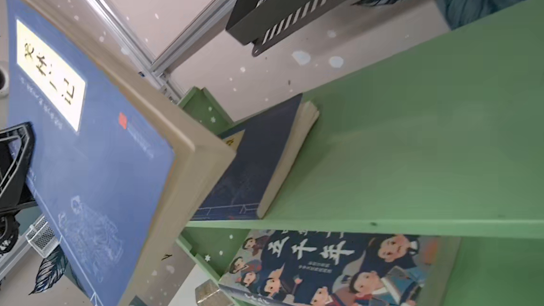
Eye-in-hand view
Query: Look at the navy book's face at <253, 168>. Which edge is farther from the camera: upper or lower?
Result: upper
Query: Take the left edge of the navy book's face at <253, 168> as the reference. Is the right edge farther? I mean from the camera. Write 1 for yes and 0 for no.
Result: 0
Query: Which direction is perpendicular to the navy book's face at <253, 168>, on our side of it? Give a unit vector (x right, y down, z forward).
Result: [-0.63, -0.60, -0.50]
